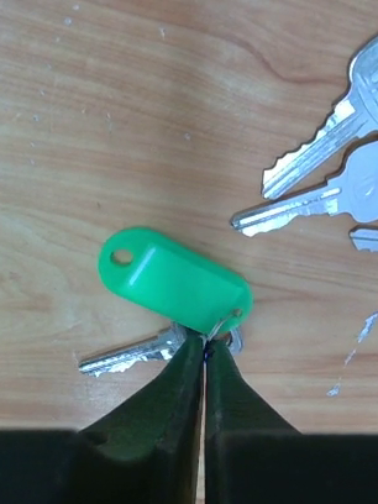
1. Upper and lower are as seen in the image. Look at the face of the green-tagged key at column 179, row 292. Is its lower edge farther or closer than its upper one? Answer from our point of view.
farther
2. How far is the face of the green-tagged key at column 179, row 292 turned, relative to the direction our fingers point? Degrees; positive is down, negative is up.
-18
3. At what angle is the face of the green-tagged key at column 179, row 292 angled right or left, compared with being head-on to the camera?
5 degrees right
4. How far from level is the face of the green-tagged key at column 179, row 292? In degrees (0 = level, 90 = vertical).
5 degrees
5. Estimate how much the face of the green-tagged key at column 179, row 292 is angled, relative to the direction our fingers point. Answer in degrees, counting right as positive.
9
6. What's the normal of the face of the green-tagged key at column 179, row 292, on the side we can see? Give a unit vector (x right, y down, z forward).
(0.09, 0.45, -0.89)
